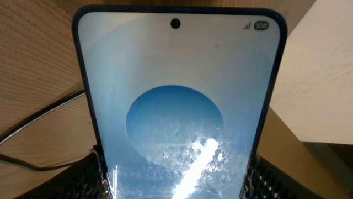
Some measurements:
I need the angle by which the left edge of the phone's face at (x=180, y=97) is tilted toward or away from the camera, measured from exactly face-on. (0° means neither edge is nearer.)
Away by 2 deg
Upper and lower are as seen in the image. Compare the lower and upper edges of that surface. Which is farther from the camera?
Lower
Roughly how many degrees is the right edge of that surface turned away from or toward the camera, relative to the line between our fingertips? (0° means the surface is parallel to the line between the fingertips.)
Toward by 2 deg
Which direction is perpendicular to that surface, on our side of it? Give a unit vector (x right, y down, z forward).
(-0.05, 0.38, -0.92)
